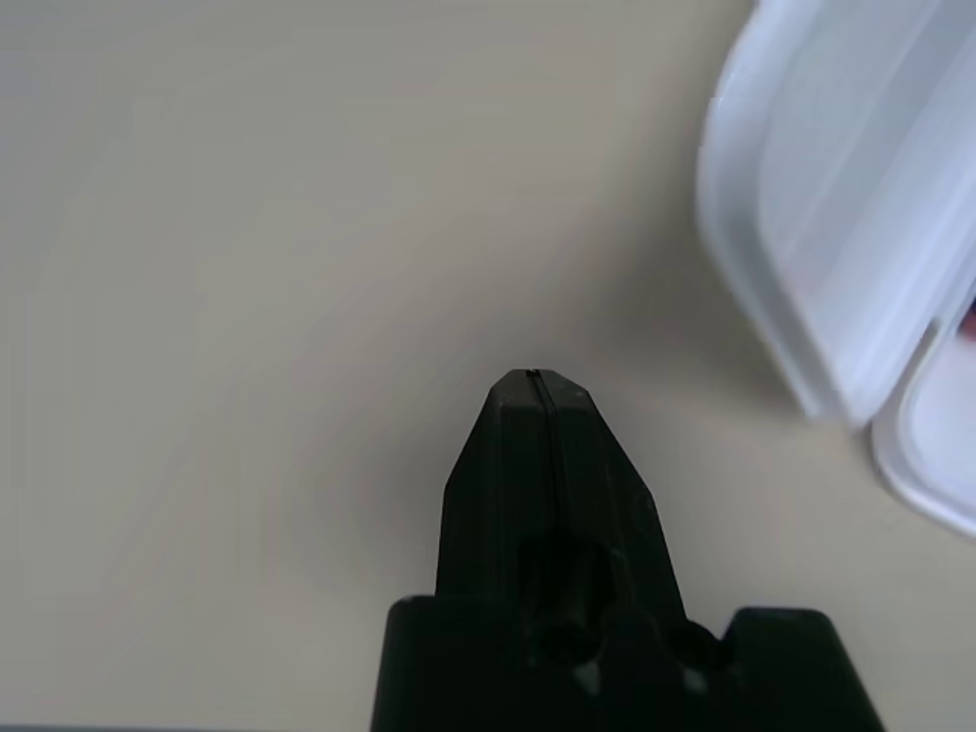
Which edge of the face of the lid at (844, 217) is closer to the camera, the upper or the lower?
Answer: Upper.
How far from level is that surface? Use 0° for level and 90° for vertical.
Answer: 60 degrees.
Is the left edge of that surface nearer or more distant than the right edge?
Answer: Nearer.
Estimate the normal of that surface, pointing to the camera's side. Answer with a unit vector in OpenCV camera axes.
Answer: [0.61, 0.23, -0.76]
